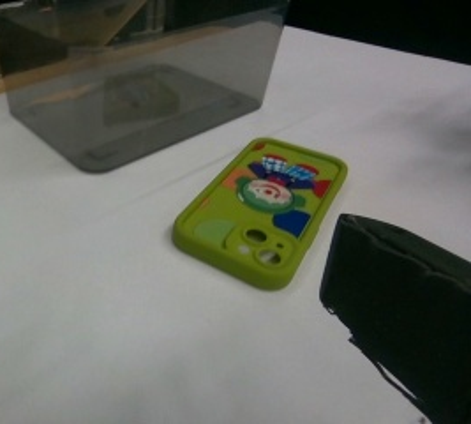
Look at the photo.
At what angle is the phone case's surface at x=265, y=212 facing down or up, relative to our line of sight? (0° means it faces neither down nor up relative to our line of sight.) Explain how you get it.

Normal (right, down, forward): (0.19, -0.78, -0.60)
Result: 53° up

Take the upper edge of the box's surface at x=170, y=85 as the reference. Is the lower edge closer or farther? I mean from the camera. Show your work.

Normal (right, down, forward): (0.75, 0.52, -0.41)
Result: farther

